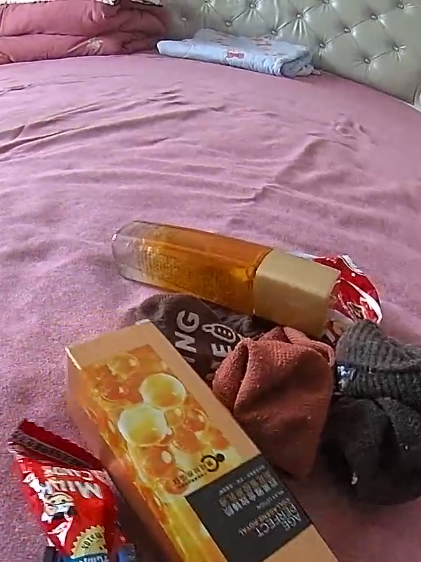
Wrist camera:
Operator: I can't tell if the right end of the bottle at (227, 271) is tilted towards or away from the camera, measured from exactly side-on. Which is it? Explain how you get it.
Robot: Ends: right (339, 309); left (110, 245)
Axis, left to right (right, down, forward): (0.88, 0.23, -0.42)
Result: Towards the camera.
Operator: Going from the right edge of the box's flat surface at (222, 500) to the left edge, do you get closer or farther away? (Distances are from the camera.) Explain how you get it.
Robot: Normal (right, down, forward): (0.17, -0.78, -0.61)
Result: Closer.
